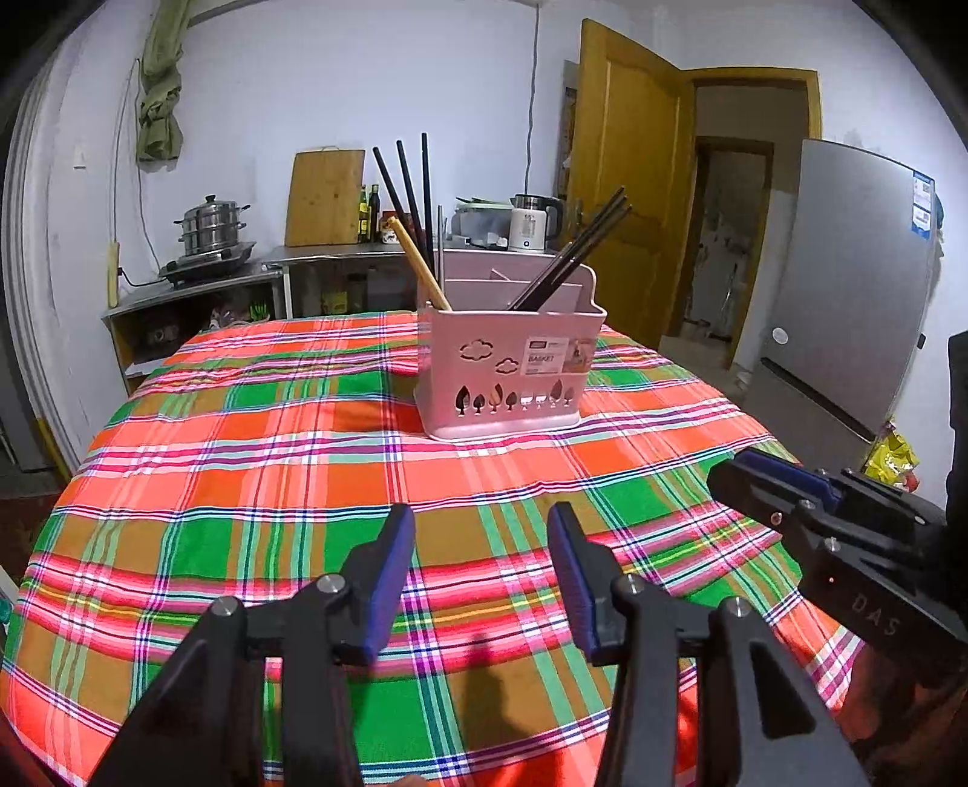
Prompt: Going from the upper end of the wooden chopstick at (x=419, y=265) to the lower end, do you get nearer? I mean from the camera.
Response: no

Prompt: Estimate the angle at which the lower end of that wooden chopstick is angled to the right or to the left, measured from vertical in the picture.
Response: right by 29°

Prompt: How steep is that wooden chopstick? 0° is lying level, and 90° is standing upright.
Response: 60°

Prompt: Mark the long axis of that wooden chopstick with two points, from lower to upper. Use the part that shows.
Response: (x=446, y=313) and (x=392, y=217)

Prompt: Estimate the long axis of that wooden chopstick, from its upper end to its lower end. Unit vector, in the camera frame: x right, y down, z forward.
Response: [0.40, 0.72, 0.57]

